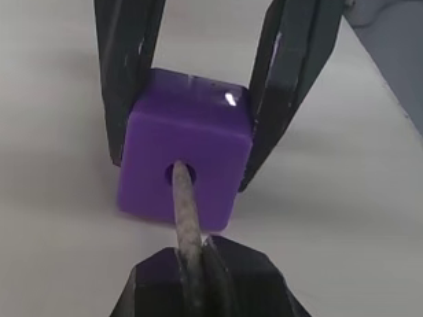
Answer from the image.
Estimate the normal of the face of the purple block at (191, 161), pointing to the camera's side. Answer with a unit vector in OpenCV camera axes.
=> x=-0.03, y=0.46, z=-0.89
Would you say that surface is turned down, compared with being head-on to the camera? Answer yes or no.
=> yes
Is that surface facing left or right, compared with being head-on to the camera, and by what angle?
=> 4° left
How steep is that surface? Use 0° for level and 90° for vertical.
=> 81°
